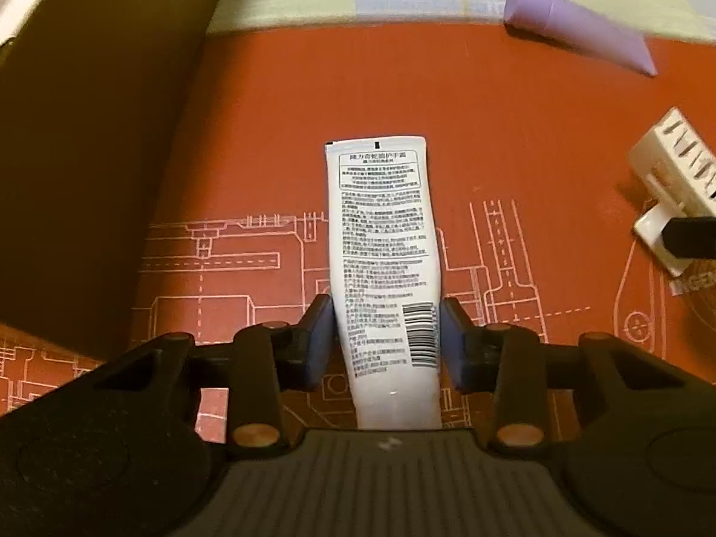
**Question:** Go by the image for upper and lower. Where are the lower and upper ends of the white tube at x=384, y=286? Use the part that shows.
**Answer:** x=398, y=432 and x=370, y=138

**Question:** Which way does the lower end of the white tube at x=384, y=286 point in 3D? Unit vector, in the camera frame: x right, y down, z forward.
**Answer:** x=0.06, y=0.93, z=-0.37

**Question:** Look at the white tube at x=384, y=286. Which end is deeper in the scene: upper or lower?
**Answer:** Upper.

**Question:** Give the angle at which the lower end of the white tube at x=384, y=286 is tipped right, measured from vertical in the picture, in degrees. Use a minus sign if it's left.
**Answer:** 5

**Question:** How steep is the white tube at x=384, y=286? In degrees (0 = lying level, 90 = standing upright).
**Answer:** 3 degrees.

